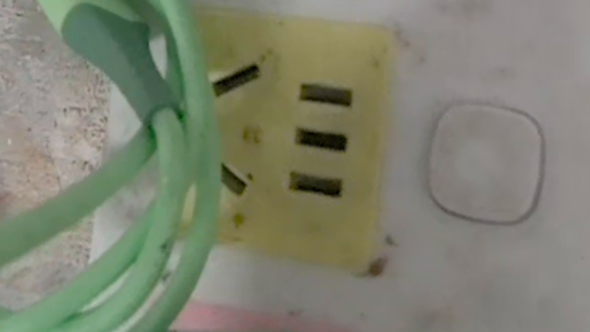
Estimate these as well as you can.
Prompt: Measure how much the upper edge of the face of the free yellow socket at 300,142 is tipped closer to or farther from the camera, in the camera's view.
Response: 1° closer

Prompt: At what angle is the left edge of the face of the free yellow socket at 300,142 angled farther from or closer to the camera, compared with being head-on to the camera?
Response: 11° farther

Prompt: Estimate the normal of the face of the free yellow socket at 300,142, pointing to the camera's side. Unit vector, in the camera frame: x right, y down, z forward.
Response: [-0.20, 0.03, -0.98]

